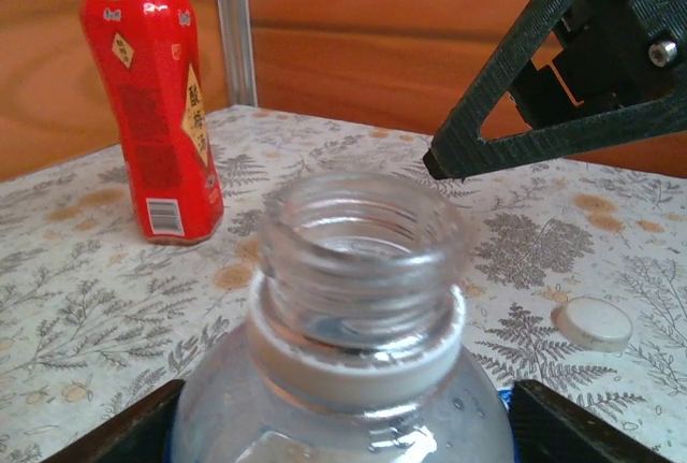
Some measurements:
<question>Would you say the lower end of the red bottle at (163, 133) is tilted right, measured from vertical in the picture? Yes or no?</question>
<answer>Yes</answer>
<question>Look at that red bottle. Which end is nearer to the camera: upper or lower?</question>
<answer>The upper end</answer>
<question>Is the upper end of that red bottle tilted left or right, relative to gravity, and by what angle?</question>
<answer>0°</answer>
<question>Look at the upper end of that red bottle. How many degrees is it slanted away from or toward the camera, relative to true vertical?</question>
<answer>0°</answer>
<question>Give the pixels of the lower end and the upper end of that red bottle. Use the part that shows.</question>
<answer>(189, 245) and (133, 0)</answer>
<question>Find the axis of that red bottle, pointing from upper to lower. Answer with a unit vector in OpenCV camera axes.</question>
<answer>x=-0.01, y=0.86, z=0.51</answer>
